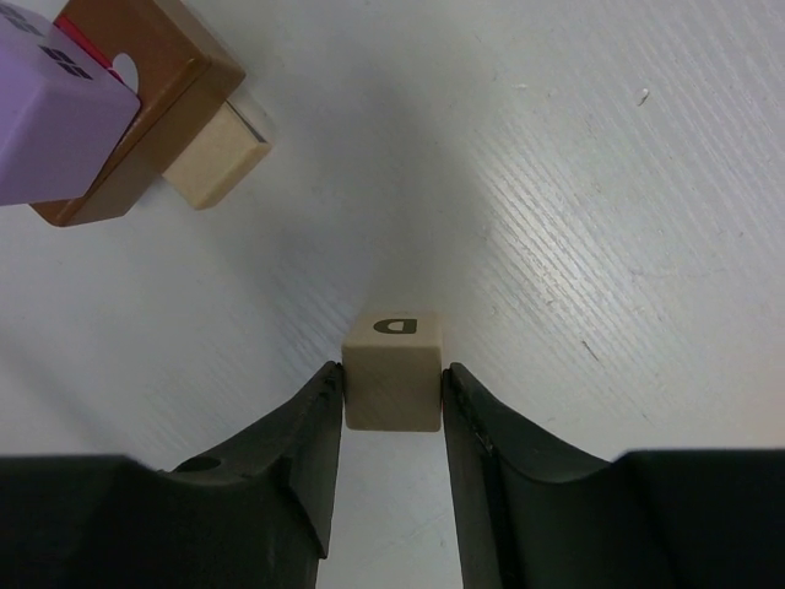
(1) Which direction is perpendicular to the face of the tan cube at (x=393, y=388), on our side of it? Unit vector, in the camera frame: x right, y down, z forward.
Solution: (-0.12, 0.30, -0.95)
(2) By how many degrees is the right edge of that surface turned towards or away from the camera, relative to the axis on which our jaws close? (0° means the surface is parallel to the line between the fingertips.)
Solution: towards by 7°
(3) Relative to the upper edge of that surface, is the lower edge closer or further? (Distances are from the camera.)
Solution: further
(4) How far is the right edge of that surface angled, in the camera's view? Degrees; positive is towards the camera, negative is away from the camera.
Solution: 8
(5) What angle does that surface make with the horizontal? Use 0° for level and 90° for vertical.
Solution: 3°
